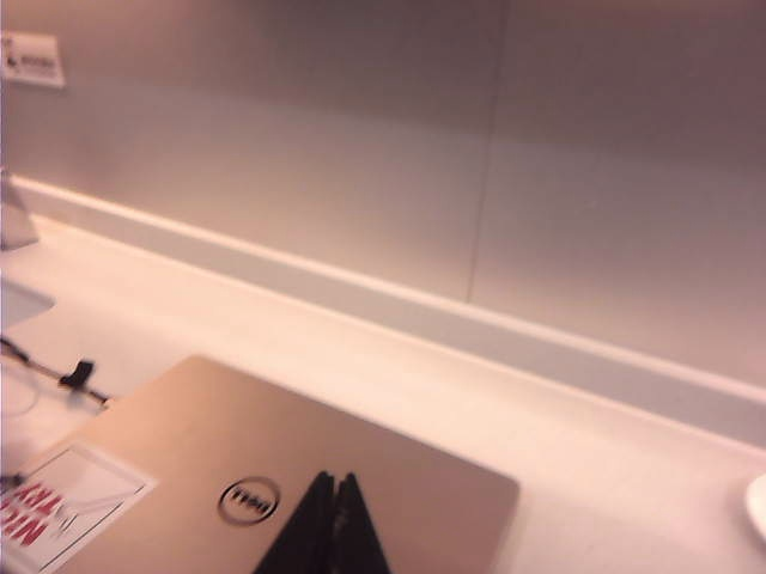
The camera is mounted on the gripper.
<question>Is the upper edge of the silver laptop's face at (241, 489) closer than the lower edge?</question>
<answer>no</answer>
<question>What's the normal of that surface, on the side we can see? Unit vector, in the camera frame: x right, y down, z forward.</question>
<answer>(0.05, -0.89, -0.46)</answer>
